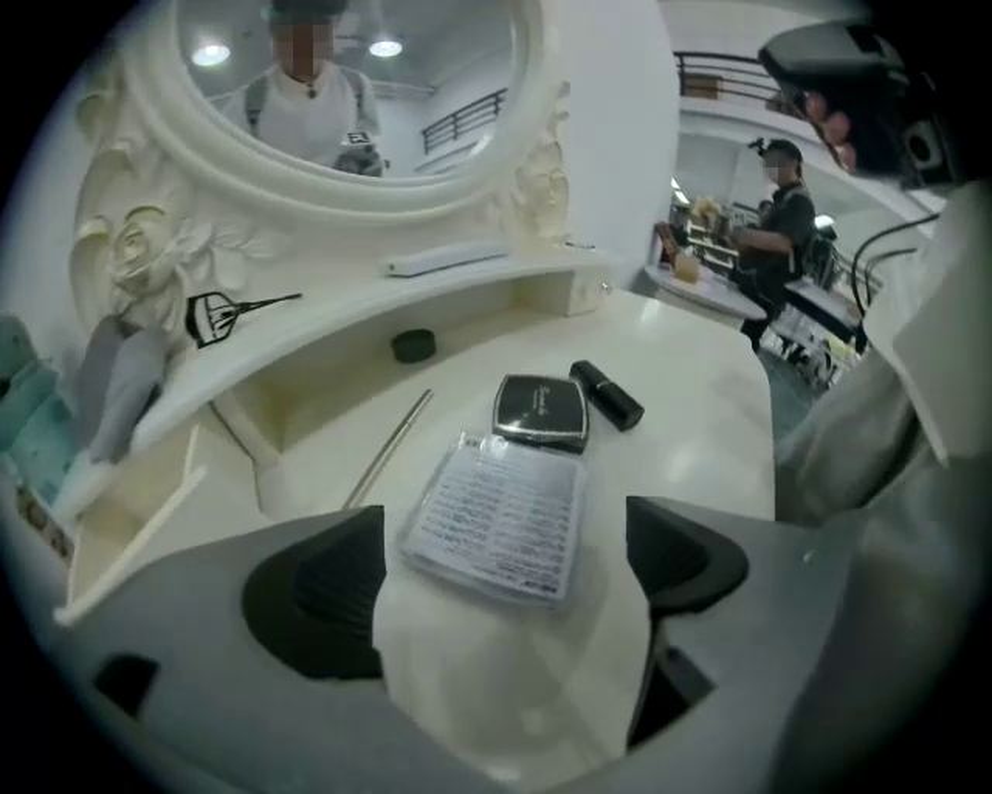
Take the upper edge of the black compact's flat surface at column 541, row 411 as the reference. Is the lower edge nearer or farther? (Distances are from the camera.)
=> Nearer.
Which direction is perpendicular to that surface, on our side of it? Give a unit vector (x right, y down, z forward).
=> [-0.04, -0.75, -0.66]
